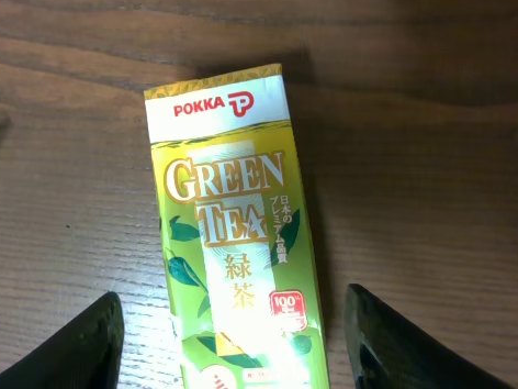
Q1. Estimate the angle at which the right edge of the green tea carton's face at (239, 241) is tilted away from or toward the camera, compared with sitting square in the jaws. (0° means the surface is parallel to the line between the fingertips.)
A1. Toward the camera by 6 deg

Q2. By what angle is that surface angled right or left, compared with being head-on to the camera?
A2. Left by 4 deg

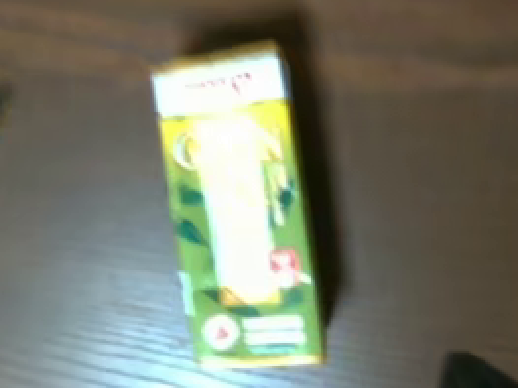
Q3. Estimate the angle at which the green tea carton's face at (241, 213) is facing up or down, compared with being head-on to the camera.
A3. Down by 9 deg

